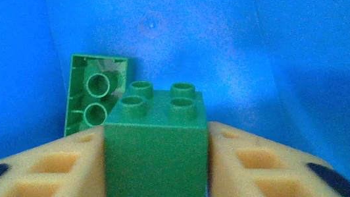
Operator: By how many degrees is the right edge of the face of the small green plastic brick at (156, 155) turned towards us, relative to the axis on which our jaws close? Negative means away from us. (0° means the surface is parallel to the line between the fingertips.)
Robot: 4
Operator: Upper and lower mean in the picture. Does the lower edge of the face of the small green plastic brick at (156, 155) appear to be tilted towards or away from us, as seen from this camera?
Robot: Away
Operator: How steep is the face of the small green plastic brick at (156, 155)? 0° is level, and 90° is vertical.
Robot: 12 degrees
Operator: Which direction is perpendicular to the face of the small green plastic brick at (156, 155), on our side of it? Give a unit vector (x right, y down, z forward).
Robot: (0.01, 0.35, -0.94)
